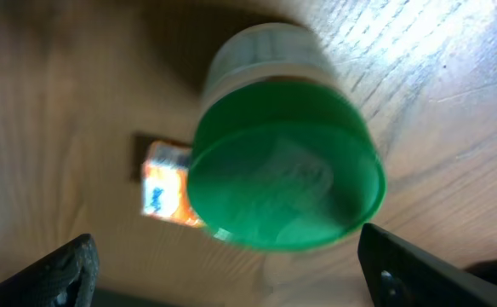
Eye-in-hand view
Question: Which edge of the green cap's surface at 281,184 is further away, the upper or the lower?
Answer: The lower edge

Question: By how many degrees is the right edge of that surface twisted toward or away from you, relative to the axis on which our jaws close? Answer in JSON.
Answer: {"direction": "toward", "degrees": 5}

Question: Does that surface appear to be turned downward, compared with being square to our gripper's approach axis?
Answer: Yes

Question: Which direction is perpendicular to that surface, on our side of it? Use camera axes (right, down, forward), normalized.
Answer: (-0.02, 0.61, -0.79)

